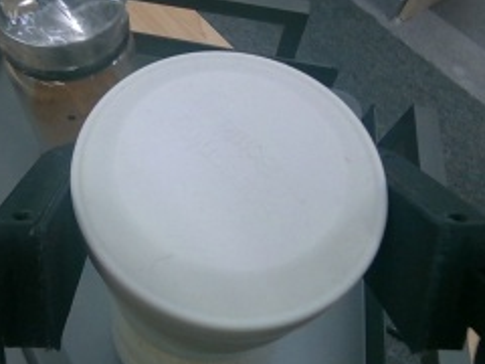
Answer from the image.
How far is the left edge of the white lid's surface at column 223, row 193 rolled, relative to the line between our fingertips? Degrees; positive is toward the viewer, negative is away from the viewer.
1
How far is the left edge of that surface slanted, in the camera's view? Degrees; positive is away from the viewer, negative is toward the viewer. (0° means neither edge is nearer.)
-7
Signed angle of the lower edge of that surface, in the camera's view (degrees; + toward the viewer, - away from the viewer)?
27
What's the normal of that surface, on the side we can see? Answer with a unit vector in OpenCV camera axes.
x=0.15, y=-0.47, z=-0.87
